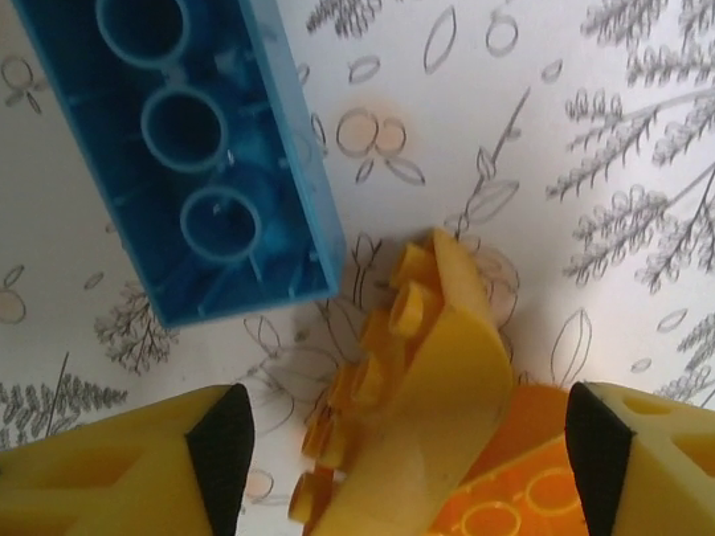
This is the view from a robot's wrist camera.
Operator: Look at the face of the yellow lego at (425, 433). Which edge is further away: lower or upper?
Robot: The lower edge
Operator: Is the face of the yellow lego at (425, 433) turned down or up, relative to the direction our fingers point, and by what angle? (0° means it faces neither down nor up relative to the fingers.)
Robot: Up by 5°
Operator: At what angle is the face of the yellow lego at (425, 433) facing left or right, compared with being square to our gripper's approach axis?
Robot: 0°
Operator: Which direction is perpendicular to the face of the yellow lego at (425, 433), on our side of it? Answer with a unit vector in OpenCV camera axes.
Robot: x=-0.08, y=0.44, z=-0.90
